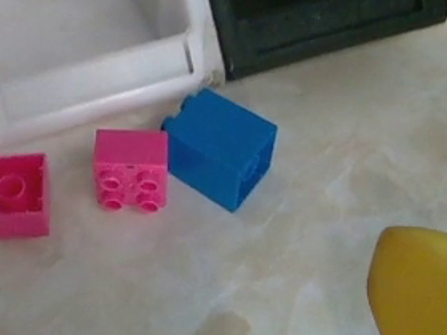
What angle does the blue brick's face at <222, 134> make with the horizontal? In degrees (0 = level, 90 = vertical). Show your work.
Normal (right, down, forward): (0.07, -0.53, -0.84)
Up: (0.08, -0.57, -0.82)
Result: 3°
